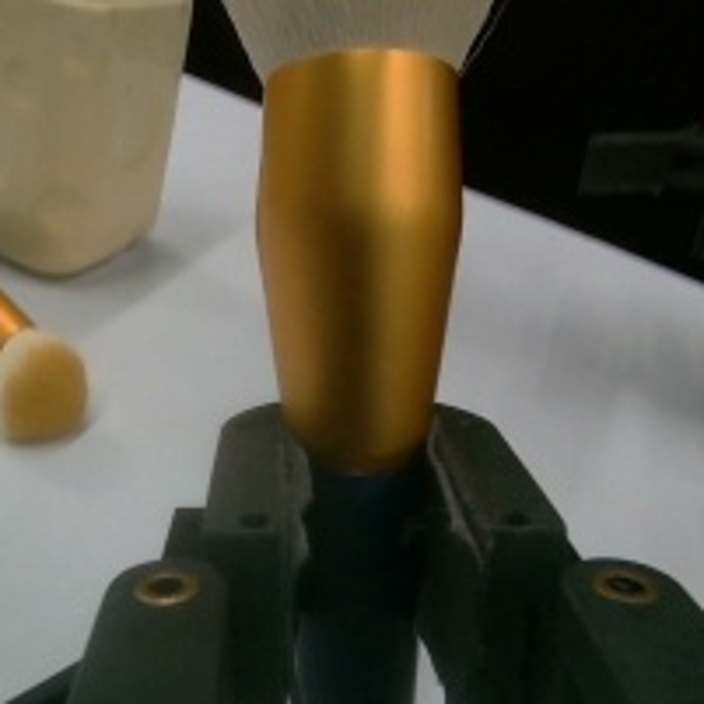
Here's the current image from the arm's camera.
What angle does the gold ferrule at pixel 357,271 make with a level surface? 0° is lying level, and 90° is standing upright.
66°
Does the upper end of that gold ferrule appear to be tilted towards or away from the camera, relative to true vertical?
away from the camera
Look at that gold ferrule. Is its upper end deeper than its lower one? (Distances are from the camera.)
no
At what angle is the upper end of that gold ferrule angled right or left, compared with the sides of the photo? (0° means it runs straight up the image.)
right by 1°
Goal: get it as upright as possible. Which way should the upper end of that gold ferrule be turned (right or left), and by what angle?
turn it right by 19°
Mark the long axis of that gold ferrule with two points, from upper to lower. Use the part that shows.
359,50 and 354,471
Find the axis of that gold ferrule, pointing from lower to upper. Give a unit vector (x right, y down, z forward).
[0.01, -0.97, -0.25]
